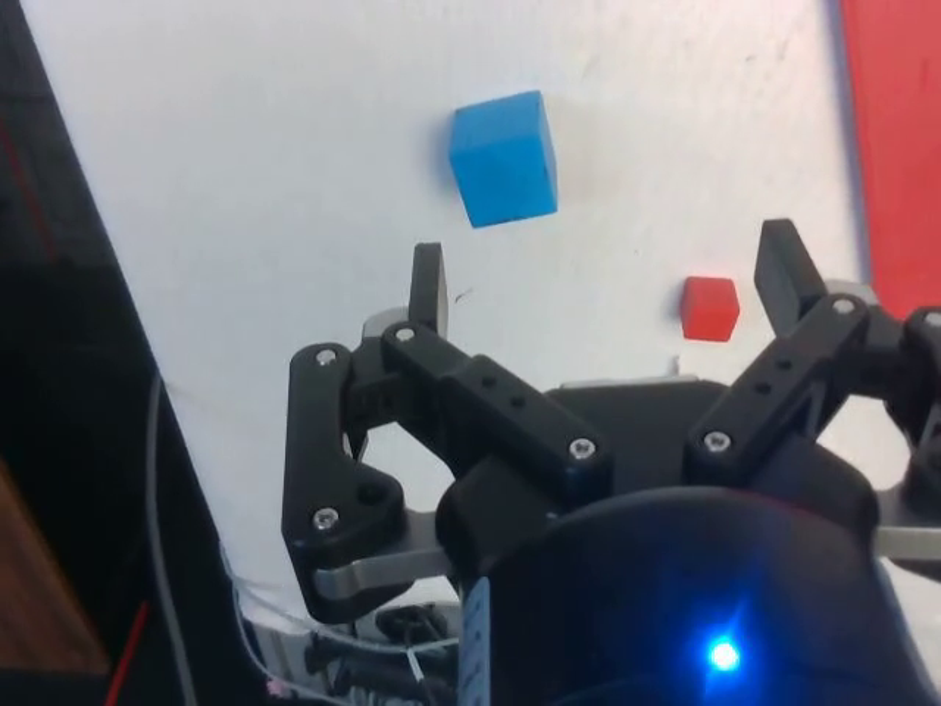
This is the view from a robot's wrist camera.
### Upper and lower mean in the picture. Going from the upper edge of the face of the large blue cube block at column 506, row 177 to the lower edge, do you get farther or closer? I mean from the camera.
Farther.

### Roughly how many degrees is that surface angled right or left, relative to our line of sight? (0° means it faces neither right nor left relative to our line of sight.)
5° left.

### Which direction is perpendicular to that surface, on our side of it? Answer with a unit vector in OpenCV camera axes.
x=-0.10, y=0.70, z=-0.70

